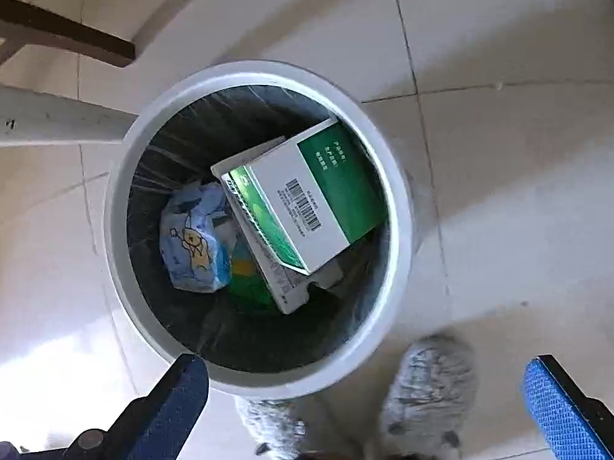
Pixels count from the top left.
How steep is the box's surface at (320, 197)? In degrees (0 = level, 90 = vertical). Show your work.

Normal (right, down, forward): x=0.30, y=0.02, z=-0.95
Up: x=-0.25, y=0.12, z=-0.96
Result: 32 deg

